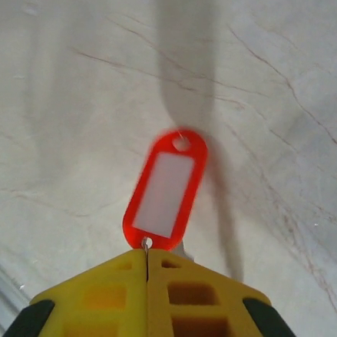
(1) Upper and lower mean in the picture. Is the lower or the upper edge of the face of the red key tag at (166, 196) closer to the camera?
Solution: lower
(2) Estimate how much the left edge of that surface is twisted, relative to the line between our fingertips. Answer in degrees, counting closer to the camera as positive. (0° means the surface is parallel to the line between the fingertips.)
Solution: -1
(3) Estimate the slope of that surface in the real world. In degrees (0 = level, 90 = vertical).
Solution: 42 degrees
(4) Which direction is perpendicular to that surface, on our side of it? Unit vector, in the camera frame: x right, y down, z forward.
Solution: [0.05, -0.31, -0.95]
